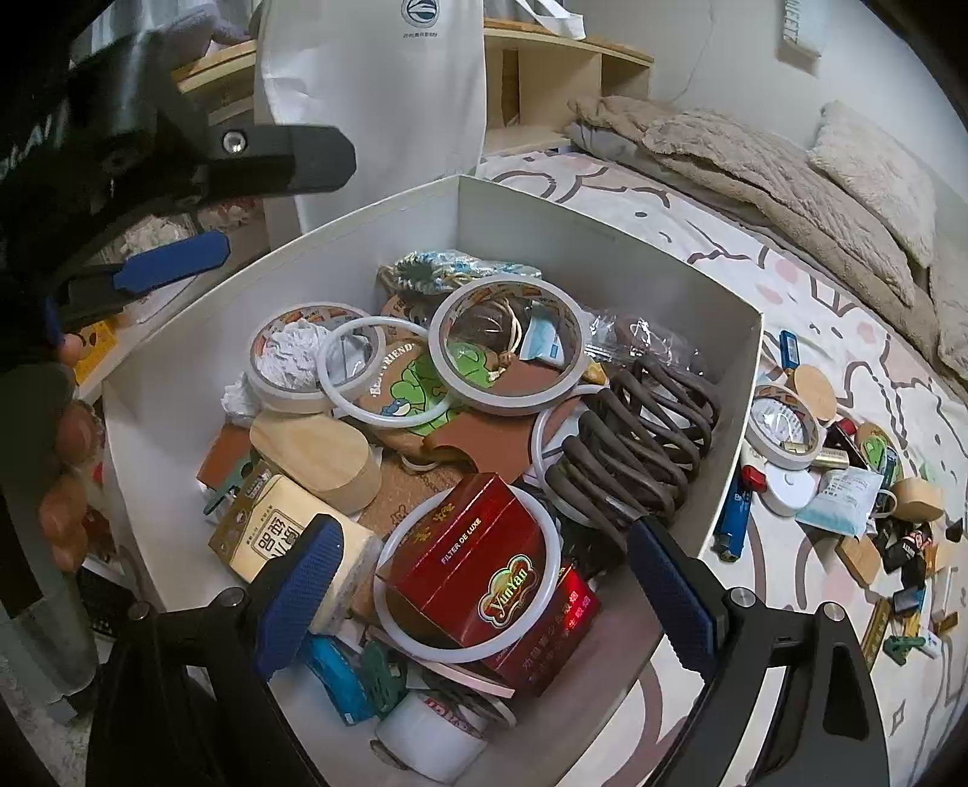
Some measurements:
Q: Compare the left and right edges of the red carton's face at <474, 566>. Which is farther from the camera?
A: right
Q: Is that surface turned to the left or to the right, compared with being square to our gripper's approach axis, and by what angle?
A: 36 deg right
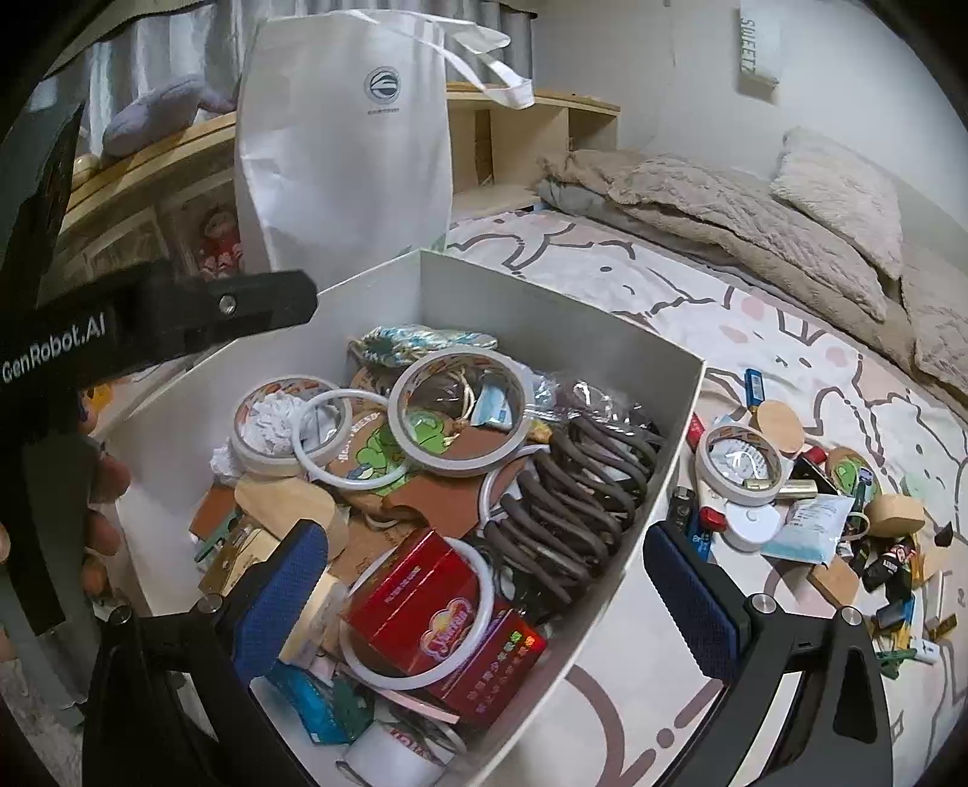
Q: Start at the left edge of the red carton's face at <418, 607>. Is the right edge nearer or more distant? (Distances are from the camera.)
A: more distant
